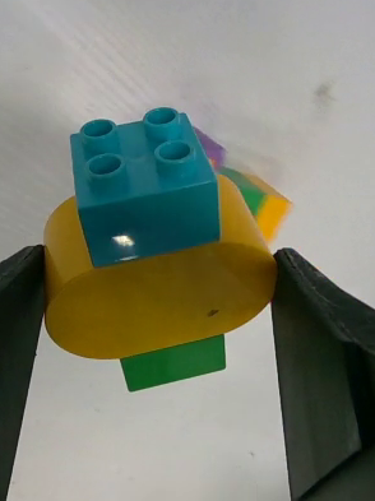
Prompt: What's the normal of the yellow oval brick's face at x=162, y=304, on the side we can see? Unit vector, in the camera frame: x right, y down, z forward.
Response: x=0.21, y=0.70, z=-0.68

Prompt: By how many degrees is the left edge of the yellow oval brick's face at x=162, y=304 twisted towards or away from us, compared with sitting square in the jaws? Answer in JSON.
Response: {"direction": "towards", "degrees": 11}

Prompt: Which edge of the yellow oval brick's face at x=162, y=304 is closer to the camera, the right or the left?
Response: the left edge

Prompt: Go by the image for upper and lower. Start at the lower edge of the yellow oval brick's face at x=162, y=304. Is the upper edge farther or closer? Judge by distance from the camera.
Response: closer

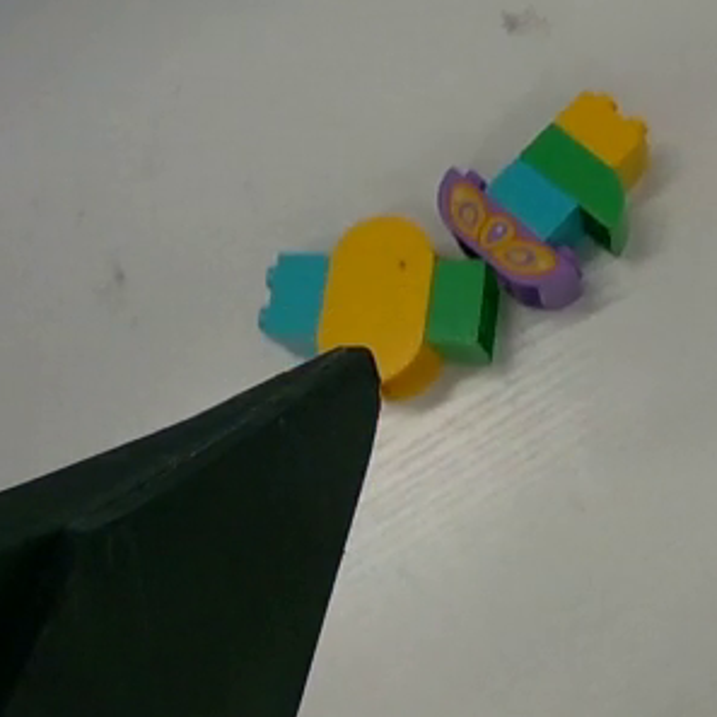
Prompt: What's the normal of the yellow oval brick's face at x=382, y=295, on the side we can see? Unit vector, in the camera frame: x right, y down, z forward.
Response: x=-0.31, y=-0.25, z=-0.92

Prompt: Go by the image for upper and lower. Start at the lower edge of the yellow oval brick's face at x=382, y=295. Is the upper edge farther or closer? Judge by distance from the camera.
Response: farther

